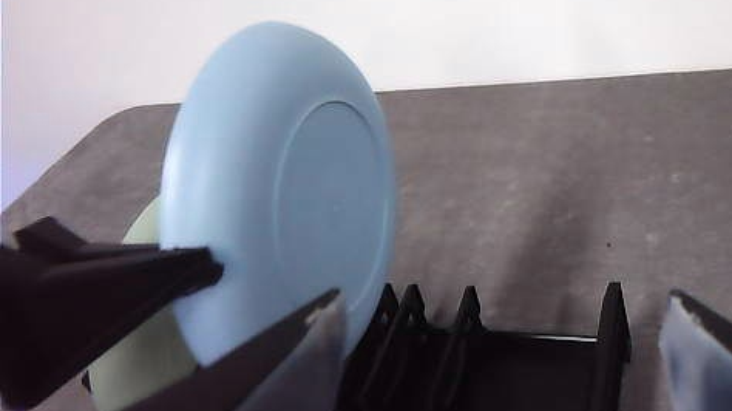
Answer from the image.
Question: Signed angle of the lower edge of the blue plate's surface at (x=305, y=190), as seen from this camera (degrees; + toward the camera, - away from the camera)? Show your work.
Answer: Normal (right, down, forward): x=0.85, y=0.05, z=-0.52
Result: -4

